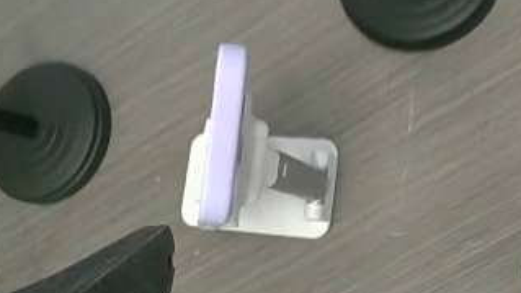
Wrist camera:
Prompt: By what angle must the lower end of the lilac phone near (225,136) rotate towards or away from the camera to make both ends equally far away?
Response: Turn it 7° away from the camera.

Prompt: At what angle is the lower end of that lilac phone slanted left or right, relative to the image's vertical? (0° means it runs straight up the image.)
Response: 6° left.

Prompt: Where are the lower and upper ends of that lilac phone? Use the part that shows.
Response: (216,227) and (234,44)

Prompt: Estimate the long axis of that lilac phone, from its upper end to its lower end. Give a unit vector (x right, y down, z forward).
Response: [-0.10, 0.99, -0.11]

